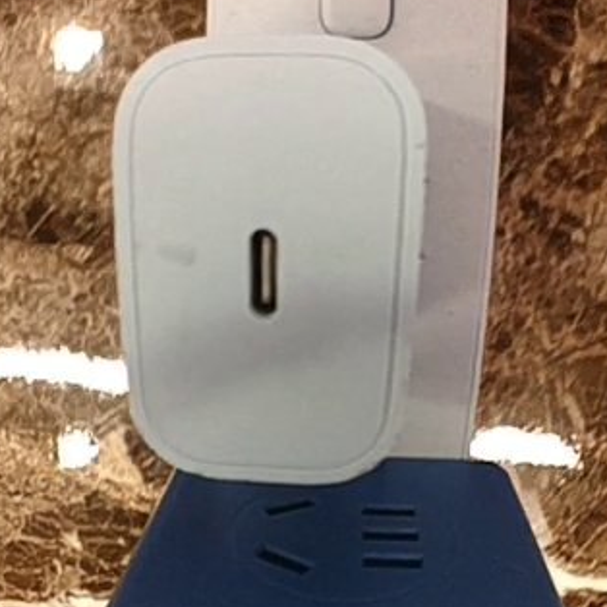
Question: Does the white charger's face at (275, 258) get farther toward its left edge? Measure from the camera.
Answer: yes

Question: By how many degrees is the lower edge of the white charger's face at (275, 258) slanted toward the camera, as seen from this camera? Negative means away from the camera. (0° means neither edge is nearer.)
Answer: -10

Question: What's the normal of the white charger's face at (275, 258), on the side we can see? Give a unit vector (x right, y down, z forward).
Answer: (-0.10, 0.24, -0.97)

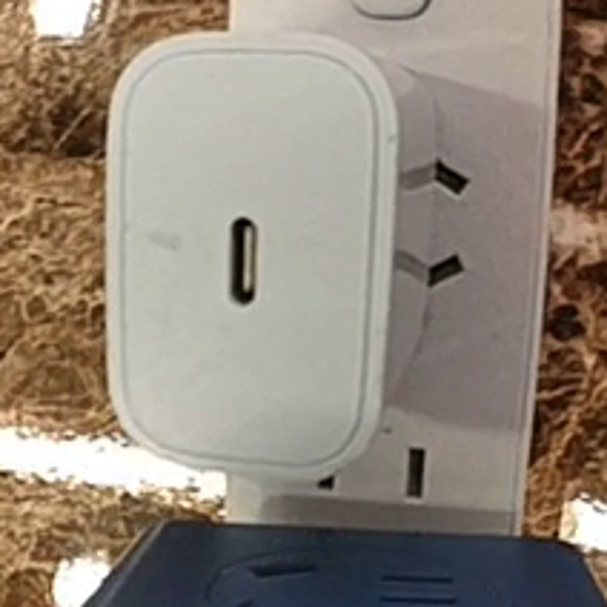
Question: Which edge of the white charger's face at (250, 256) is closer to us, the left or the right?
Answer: the right edge

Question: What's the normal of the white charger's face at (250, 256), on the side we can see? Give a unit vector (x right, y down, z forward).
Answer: (-0.20, 0.19, -0.96)

